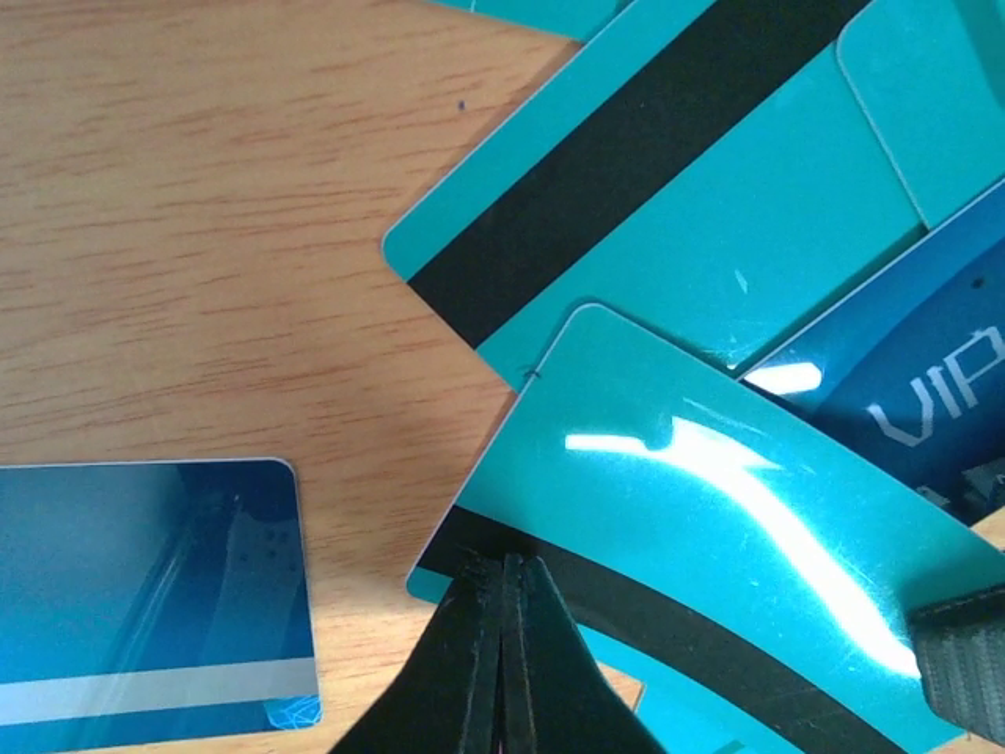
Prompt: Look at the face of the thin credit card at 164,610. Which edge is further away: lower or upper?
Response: Lower

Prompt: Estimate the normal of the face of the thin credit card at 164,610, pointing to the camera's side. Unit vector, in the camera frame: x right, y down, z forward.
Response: x=0.15, y=0.41, z=-0.90

